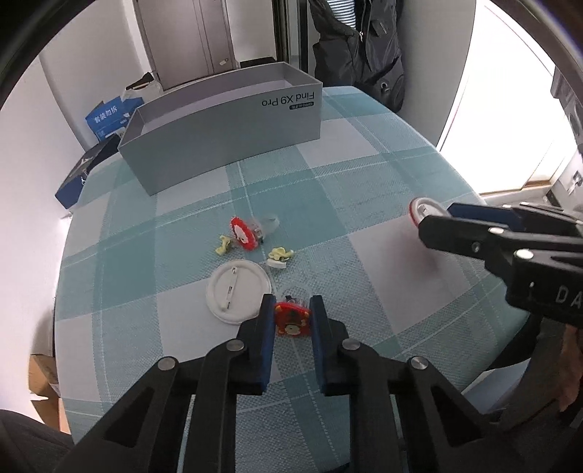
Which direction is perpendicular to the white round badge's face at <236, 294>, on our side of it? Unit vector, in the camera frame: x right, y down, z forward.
[-0.04, -0.53, -0.85]
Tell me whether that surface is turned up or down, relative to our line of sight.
up
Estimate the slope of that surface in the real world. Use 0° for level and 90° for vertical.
1 degree
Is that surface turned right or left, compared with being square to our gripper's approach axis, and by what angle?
left by 4 degrees
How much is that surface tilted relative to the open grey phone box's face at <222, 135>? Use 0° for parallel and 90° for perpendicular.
90 degrees
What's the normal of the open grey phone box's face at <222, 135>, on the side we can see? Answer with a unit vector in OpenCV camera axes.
[0.37, 0.79, -0.50]
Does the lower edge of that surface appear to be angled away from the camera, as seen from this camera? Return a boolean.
true
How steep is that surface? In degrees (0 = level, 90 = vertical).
90 degrees
